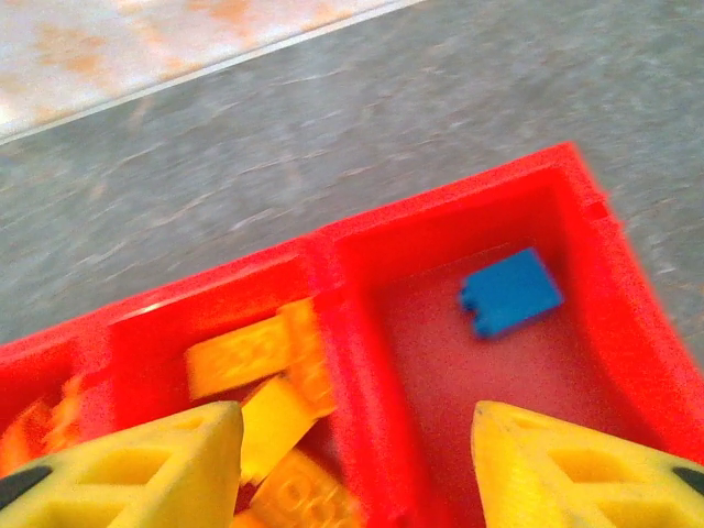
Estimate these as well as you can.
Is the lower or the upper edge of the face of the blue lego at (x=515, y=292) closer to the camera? Lower
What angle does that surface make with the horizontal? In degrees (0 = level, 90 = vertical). 2 degrees
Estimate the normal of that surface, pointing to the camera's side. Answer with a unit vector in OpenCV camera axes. [-0.25, -0.29, -0.92]
